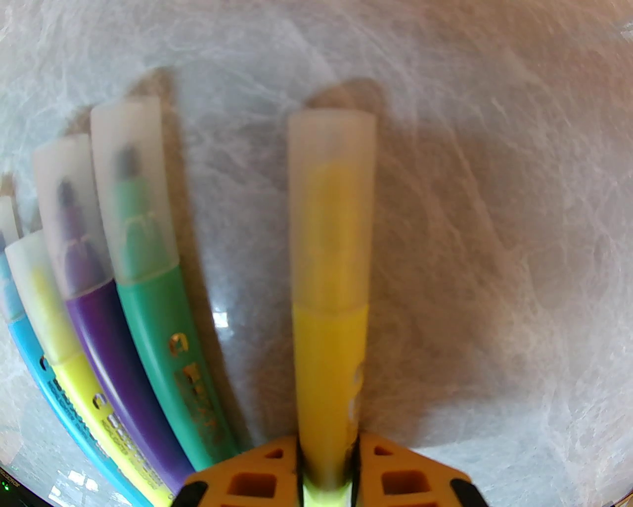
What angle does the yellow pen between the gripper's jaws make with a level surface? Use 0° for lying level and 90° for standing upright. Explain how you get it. Ends: upper (x=331, y=109); lower (x=325, y=505)
Axis, lower to upper (right, down, forward): [0.00, -0.96, -0.29]
Up: [-0.02, 0.30, -0.95]
Result: 1°.
